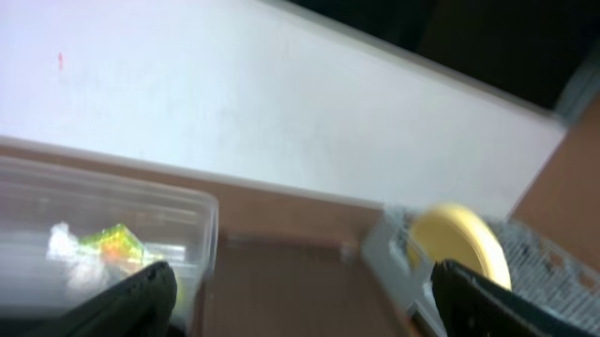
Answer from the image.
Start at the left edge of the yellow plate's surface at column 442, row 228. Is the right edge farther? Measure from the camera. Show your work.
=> Normal (right, down, forward): x=-0.88, y=-0.14, z=-0.46
Result: No.
